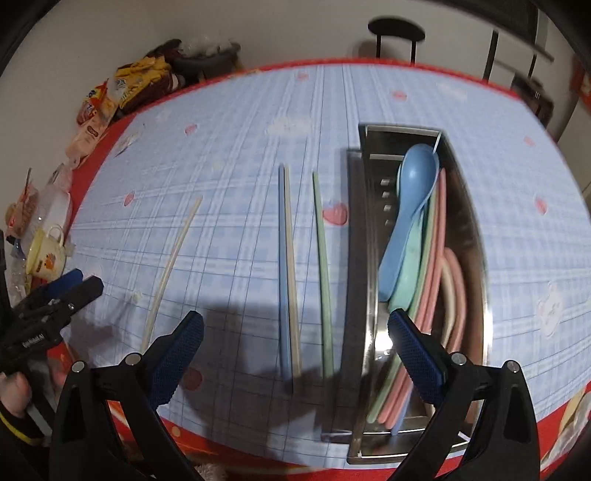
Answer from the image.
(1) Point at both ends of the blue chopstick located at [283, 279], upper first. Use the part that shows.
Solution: [281, 164] and [286, 392]
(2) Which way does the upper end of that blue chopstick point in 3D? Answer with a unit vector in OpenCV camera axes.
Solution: [-0.04, -0.90, 0.43]
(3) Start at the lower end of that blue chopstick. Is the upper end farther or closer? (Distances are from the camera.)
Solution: Farther
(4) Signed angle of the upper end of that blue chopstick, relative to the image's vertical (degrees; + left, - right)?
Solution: 1
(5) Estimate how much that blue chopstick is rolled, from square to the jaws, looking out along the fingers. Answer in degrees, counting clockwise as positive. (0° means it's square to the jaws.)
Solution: -3
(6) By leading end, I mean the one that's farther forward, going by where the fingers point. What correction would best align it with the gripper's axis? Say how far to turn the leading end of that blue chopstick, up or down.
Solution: Turn it 51 degrees down
